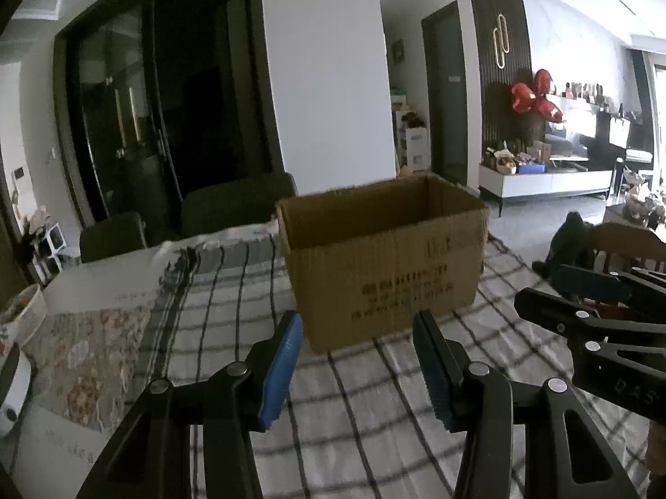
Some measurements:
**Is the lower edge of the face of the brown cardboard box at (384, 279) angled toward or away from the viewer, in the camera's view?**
Away.

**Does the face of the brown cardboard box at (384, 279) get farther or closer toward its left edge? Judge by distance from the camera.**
Closer.

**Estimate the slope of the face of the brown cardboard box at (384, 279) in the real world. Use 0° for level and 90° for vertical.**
88°.

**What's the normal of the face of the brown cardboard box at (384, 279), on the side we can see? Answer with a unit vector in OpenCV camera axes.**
x=0.22, y=0.50, z=-0.84

